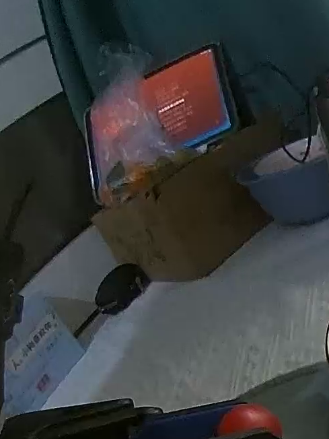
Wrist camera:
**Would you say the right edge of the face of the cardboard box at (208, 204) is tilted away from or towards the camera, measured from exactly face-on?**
away from the camera

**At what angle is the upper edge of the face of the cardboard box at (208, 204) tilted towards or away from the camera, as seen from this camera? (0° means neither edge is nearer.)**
8 deg away from the camera

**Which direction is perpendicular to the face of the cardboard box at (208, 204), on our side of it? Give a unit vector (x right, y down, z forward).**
x=0.45, y=-0.10, z=-0.89

